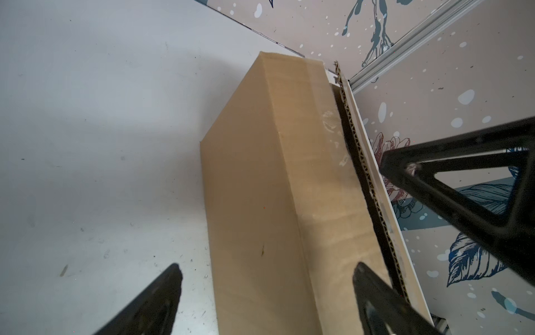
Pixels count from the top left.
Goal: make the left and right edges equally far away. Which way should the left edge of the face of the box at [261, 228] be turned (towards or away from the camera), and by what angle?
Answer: Turn it towards the camera by 56 degrees
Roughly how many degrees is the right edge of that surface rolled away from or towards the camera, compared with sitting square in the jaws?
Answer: Towards by 54 degrees
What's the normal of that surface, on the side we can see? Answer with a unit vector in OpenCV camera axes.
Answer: [-0.79, -0.01, -0.61]
